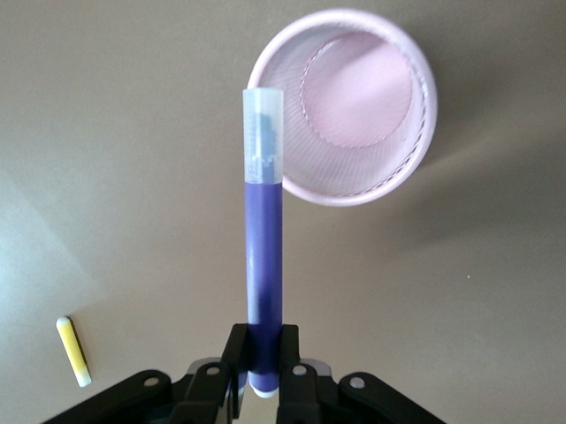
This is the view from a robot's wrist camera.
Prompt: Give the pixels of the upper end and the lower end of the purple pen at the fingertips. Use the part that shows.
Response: <264, 87> and <264, 397>

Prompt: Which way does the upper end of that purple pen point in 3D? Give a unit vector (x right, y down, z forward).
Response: (0.01, -0.97, -0.22)

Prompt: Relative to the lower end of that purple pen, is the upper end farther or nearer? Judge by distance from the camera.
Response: nearer

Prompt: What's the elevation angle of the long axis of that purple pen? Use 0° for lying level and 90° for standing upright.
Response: 13°

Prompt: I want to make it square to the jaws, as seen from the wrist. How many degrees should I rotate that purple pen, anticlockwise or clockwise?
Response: turn it 2° anticlockwise

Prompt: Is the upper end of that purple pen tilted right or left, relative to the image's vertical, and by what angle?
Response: 0°

